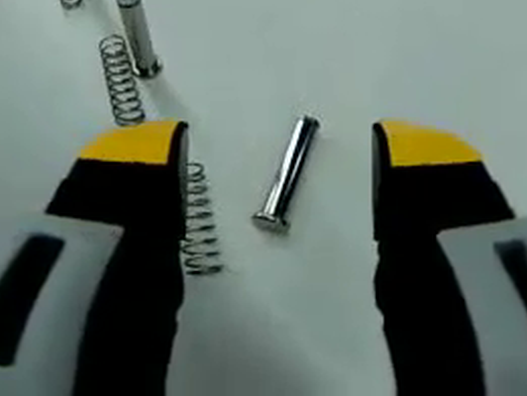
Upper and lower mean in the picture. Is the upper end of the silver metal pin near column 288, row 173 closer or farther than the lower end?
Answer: Farther.
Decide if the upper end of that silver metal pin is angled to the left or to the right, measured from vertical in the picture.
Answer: Right.
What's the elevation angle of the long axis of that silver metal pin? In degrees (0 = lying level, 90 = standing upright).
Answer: 5 deg.
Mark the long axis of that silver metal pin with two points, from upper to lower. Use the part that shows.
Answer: column 309, row 116 and column 267, row 230
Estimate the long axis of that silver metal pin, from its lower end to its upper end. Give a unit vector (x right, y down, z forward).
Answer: x=0.33, y=-0.87, z=0.37
